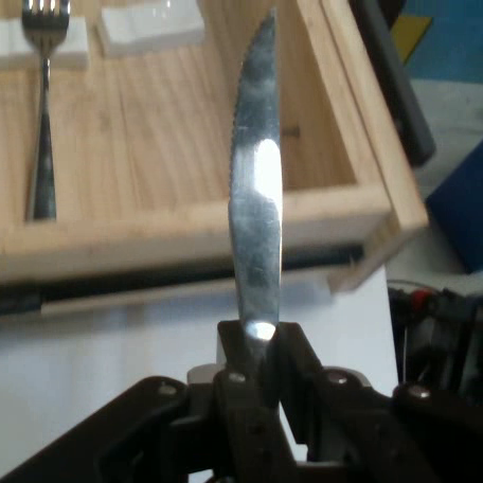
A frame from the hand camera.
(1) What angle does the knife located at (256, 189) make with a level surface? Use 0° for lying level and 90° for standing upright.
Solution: 22 degrees
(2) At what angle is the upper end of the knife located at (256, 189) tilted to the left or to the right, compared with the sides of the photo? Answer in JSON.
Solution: {"direction": "none", "degrees": 0}
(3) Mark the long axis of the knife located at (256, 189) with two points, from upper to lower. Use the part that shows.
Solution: (256, 9) and (257, 359)
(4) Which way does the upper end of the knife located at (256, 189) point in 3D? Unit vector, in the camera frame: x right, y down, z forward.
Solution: [-0.01, -1.00, 0.04]
